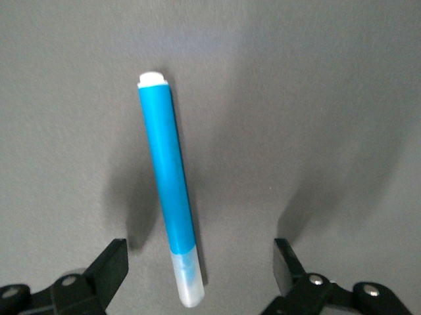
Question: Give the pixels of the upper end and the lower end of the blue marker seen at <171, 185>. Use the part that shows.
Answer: <150, 71> and <195, 306>

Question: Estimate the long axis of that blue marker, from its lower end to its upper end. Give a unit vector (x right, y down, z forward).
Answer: x=-0.15, y=-0.97, z=-0.18

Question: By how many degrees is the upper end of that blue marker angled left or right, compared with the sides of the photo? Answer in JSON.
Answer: {"direction": "left", "degrees": 11}

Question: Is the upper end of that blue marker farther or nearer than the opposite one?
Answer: nearer

